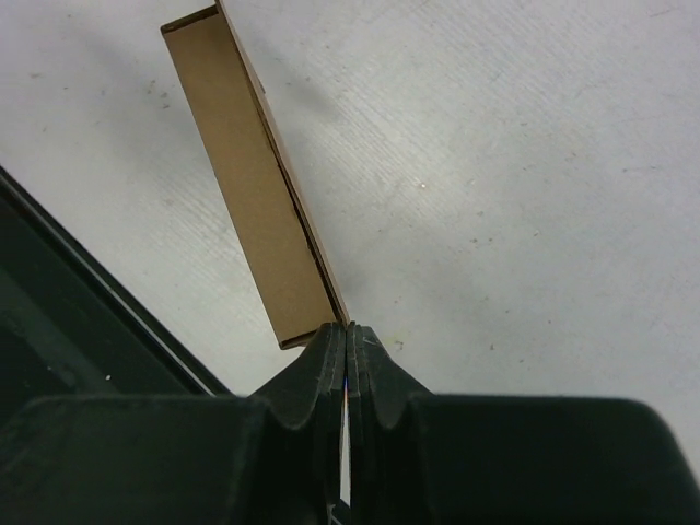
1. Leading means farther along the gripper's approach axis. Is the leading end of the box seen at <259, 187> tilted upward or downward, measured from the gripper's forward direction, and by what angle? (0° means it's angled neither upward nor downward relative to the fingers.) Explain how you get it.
Ends: upper <192, 12>; lower <316, 337>
Axis, lower to upper (right, down, forward): (-0.36, -0.93, -0.01)
Fingers: (0.00, -0.76, 0.64)
Result: Up by 40°
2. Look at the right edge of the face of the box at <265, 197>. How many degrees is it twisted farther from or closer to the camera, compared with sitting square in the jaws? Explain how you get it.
Normal (right, down, forward): (-0.08, 0.04, -1.00)
Line between the fingertips: (1.00, 0.00, 0.01)
Result: Closer by 5°
